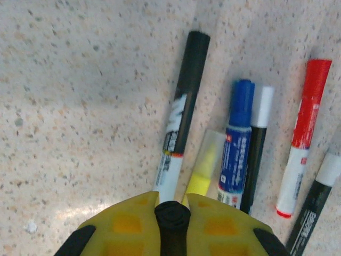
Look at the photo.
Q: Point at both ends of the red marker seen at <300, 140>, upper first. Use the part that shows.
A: <320, 59> and <282, 217>
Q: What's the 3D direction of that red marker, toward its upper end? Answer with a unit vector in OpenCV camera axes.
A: (0.10, -0.97, -0.21)
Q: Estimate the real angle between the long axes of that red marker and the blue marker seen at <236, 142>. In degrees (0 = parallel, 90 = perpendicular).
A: 3°
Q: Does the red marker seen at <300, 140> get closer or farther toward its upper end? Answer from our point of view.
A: closer
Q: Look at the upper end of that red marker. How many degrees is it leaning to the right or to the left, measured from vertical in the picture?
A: 14° right
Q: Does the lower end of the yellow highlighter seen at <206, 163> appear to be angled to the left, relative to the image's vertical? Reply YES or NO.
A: YES
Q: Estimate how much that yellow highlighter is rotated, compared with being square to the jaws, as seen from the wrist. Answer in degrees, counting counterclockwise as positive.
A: -20
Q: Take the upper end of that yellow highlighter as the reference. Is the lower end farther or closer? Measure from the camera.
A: farther
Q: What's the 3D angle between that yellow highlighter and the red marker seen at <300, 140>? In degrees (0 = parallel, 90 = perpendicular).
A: 13°
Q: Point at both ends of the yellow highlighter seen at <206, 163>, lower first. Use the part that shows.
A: <193, 196> and <218, 130>
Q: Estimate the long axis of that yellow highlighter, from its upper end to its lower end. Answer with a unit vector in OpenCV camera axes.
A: (-0.32, 0.94, 0.13)
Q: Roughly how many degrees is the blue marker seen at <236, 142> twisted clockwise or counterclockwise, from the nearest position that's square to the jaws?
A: 4° CW
